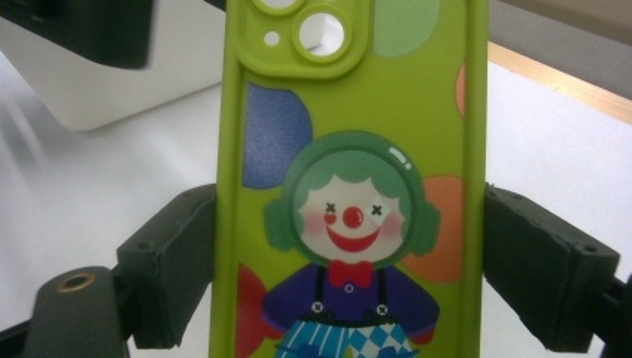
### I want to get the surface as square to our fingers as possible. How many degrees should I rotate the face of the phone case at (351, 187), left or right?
Turn it right by 4 degrees

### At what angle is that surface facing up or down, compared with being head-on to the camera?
0 degrees

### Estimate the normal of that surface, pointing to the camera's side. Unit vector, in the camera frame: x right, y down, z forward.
(-0.05, -0.02, -1.00)

